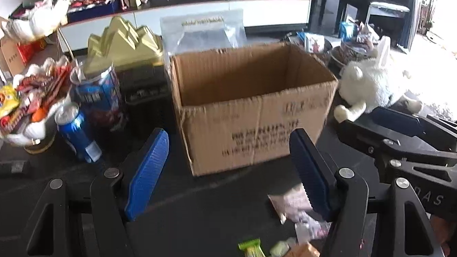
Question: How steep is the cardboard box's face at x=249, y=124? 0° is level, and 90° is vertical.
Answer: 89 deg.

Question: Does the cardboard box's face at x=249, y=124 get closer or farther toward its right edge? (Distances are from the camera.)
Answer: Farther.

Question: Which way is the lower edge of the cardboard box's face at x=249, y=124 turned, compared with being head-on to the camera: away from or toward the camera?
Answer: Away from the camera.

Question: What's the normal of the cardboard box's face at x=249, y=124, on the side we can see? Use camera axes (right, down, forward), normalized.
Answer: x=0.24, y=0.72, z=-0.65

